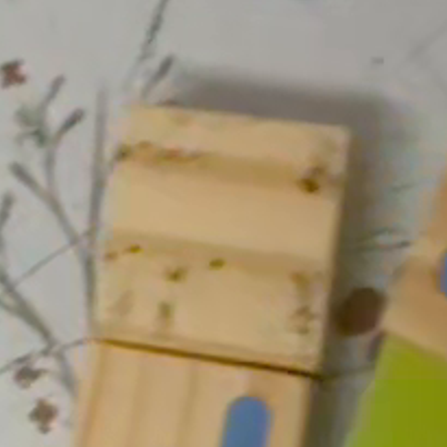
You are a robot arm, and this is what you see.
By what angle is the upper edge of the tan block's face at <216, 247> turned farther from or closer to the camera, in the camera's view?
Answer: farther from the camera by 7 degrees
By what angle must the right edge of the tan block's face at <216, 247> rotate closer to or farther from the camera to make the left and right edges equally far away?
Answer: turn it farther from the camera by 9 degrees
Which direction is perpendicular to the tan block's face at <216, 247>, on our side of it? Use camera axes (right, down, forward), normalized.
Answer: x=-0.14, y=-0.14, z=-0.98
